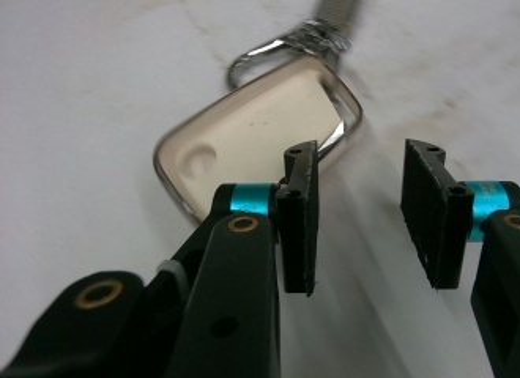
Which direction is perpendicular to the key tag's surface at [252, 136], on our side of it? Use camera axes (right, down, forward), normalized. [-0.22, -0.36, -0.90]
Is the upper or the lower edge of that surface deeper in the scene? upper
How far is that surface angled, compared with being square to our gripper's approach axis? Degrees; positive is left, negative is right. 3
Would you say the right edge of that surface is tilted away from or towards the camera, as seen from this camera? towards
